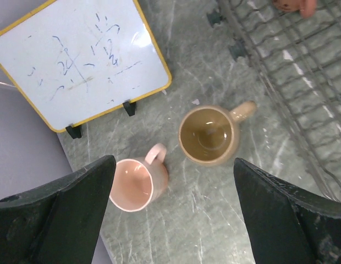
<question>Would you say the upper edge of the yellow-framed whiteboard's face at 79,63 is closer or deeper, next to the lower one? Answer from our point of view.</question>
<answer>Closer.</answer>
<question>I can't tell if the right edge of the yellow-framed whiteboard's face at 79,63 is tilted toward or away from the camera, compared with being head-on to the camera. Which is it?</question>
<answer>Toward the camera.</answer>
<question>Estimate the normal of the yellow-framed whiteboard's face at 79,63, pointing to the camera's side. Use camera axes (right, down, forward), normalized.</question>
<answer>(-0.08, 0.50, -0.86)</answer>
